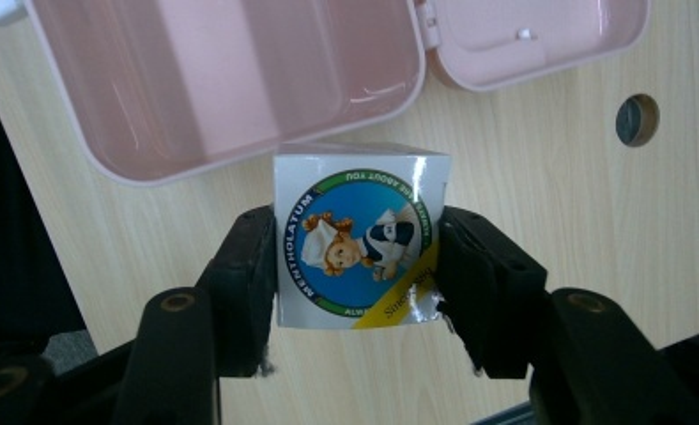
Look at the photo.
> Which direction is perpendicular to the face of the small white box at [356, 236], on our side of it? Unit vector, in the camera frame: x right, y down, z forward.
x=0.10, y=0.20, z=-0.97
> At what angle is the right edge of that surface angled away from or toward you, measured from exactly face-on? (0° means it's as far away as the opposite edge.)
7° away from me
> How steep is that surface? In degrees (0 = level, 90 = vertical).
9°
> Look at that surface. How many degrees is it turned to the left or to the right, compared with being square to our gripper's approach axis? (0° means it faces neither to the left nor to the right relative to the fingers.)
2° to the right
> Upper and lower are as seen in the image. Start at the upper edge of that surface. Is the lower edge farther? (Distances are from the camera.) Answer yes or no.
yes
